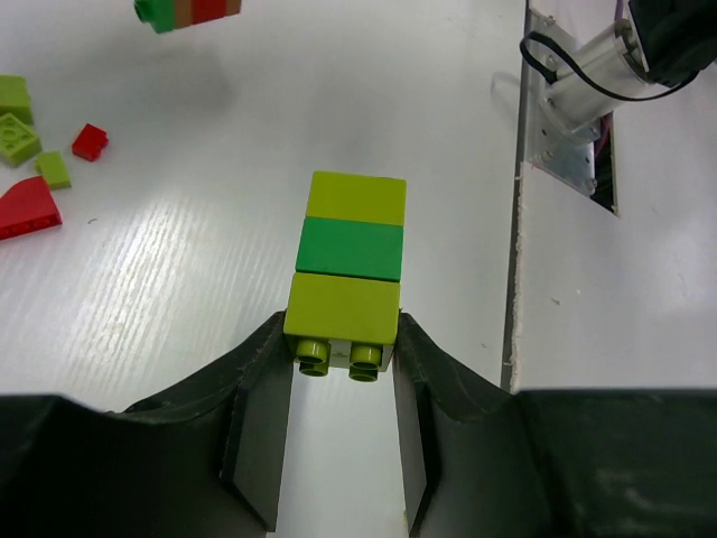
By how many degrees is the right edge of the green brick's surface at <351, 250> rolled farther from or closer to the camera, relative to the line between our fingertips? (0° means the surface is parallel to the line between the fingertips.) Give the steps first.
Normal (right, down, forward): (0.04, -0.47, -0.88)
Line between the fingertips: (1.00, -0.01, -0.01)
Result: farther from the camera by 3°
